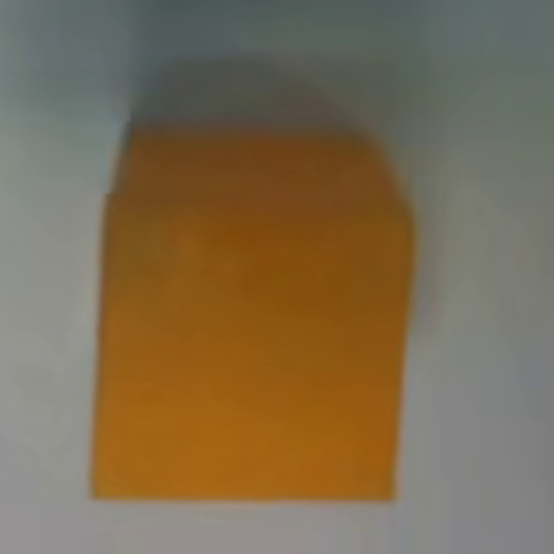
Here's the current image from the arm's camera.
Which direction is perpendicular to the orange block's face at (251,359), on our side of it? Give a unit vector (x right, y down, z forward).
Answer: (0.12, 0.34, -0.93)
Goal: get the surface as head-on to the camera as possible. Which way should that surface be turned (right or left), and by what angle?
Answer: Turn it 6 degrees left.
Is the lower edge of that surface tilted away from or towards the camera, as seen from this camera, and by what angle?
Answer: 23 degrees away.
